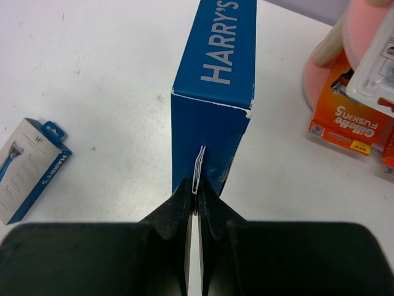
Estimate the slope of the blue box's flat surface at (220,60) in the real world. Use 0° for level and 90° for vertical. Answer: 33°
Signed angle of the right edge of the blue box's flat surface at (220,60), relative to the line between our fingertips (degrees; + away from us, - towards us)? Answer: 3
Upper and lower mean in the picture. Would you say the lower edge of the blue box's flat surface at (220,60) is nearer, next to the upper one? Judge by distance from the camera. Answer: Yes
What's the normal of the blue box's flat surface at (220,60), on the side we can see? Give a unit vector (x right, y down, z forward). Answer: (0.07, -0.57, -0.82)
